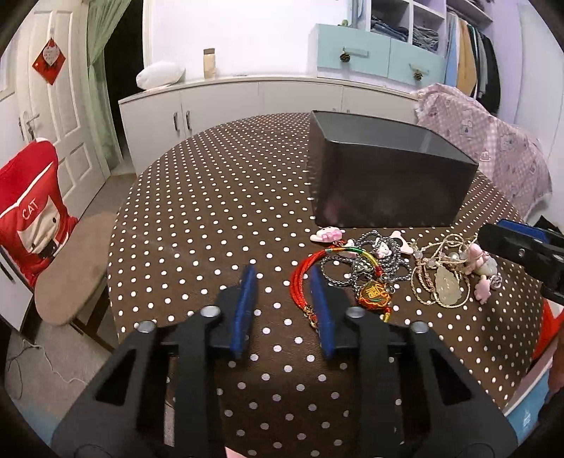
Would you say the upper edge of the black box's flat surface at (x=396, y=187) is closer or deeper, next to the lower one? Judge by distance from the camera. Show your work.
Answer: Normal (right, down, forward): x=-0.01, y=0.68, z=-0.73
Result: closer
